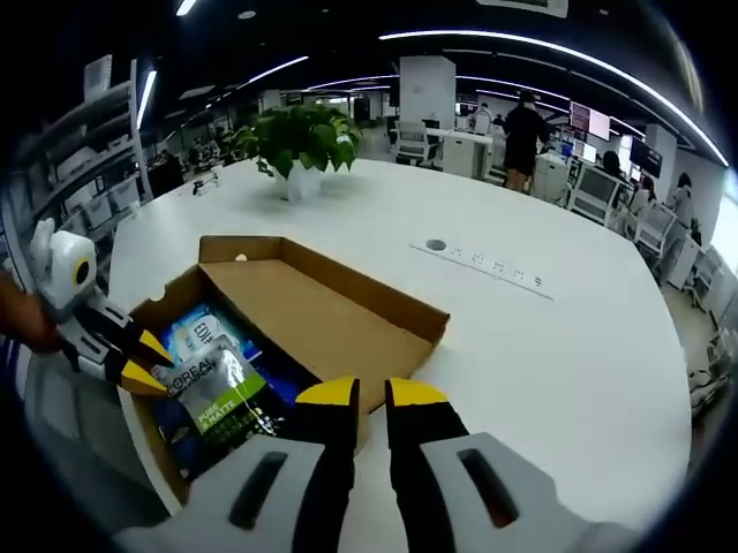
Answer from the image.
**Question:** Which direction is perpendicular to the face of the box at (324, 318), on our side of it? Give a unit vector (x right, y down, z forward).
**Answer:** [0.29, -0.92, -0.24]

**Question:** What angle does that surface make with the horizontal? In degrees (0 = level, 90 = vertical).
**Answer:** 30 degrees.

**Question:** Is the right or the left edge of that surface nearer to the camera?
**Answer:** Left.

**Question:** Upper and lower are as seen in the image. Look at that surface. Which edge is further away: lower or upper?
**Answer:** Upper.

